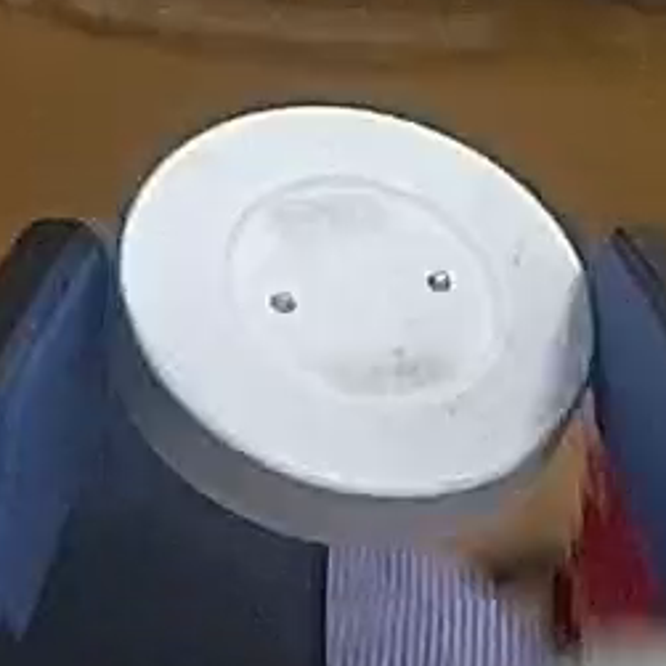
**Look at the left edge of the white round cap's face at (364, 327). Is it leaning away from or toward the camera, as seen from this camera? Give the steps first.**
Normal (right, down, forward): [0.15, -0.54, -0.83]
Result: toward

